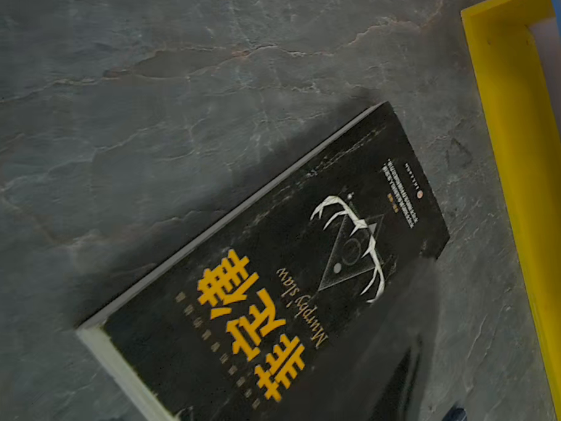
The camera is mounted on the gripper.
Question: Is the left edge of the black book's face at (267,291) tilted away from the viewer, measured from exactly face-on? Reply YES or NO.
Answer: NO

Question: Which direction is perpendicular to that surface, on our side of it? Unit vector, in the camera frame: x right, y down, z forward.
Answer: (0.58, -0.05, -0.81)

